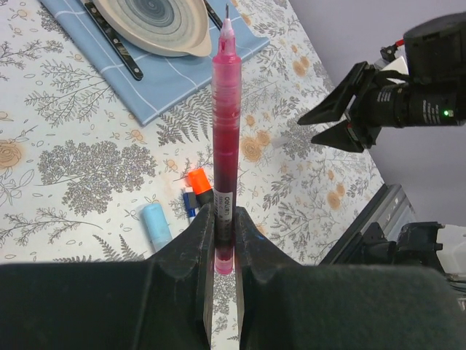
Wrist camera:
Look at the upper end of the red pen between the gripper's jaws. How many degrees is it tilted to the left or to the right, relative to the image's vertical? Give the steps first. Ends: upper (228, 5); lower (223, 273)
Result: 1 degree to the right
